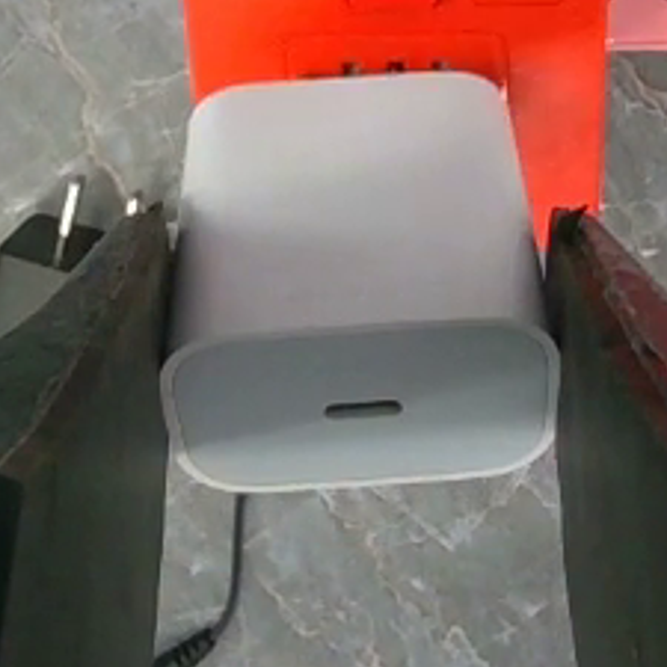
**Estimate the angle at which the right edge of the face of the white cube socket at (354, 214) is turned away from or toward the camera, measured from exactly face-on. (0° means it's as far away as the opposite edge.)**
toward by 5 degrees

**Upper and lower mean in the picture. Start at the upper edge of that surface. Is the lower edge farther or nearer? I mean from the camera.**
nearer

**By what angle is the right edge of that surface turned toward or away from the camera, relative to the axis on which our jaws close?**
toward by 2 degrees

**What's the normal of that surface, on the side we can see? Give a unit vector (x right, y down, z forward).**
[-0.07, -0.69, -0.72]

